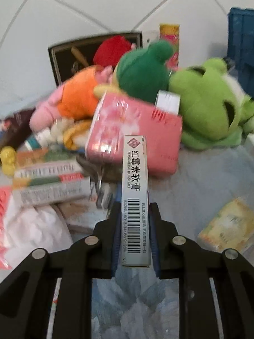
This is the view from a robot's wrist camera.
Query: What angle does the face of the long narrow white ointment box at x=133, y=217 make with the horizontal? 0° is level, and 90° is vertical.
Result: 15 deg.
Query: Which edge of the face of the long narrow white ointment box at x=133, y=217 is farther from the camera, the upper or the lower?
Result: Upper.
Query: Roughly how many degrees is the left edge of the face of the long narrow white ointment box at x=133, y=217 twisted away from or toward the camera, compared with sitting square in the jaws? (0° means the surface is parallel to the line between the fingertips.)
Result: 1 deg away.
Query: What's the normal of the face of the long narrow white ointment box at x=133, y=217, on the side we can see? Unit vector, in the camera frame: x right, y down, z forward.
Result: (-0.03, -0.46, -0.89)
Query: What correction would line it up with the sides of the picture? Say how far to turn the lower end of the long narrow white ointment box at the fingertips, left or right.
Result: 0 deg.
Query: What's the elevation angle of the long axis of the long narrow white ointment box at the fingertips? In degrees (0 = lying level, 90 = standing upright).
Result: 13 deg.
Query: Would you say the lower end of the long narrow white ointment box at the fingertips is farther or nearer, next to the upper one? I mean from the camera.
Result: Nearer.
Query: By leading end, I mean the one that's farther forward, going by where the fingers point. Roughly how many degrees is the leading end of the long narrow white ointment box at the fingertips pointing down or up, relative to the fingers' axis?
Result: 43 deg up.
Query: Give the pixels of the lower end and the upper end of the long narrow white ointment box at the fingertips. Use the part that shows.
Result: x=135, y=267 and x=134, y=135
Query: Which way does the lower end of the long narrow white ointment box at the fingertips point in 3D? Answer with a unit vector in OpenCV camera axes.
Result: (-0.01, 0.87, -0.49)
